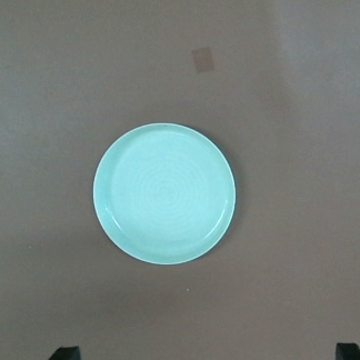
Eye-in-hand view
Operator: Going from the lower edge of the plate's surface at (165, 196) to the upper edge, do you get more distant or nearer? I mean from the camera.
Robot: nearer
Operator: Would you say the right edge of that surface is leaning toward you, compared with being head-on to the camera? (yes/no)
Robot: yes
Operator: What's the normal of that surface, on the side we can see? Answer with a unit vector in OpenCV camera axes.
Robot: (-0.15, 0.10, -0.98)
